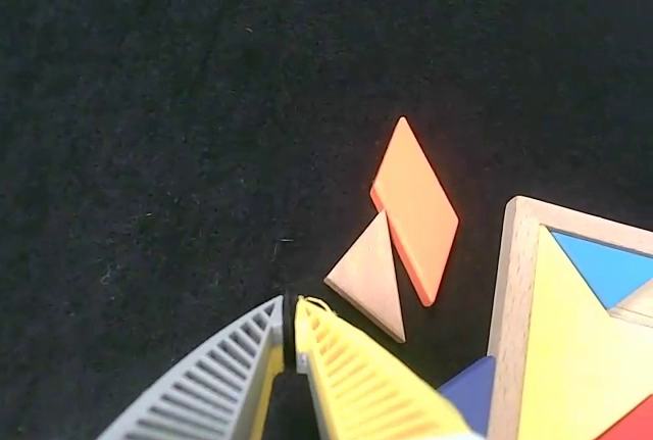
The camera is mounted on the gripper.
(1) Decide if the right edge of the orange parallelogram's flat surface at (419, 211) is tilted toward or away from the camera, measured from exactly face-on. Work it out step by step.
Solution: Normal (right, down, forward): x=0.19, y=-0.35, z=-0.92
Result: Away.
